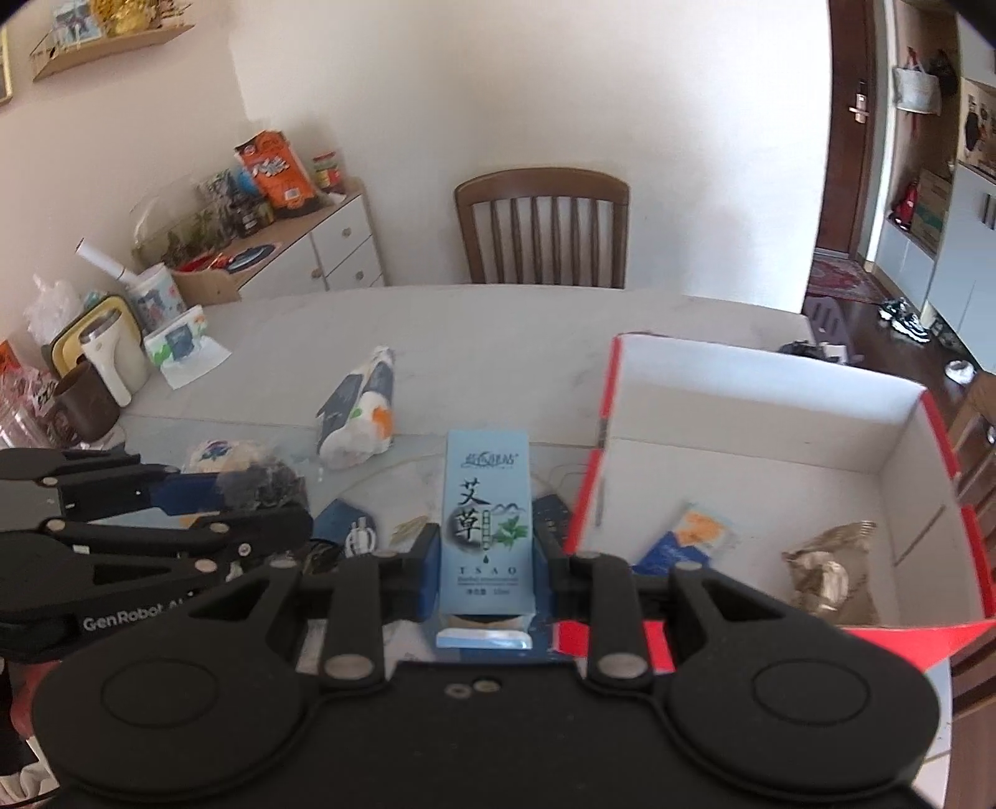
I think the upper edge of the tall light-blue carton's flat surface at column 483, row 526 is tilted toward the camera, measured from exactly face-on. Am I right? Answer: No
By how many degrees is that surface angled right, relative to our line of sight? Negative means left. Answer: -2
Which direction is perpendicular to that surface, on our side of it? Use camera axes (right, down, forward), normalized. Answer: [0.00, -0.61, -0.79]
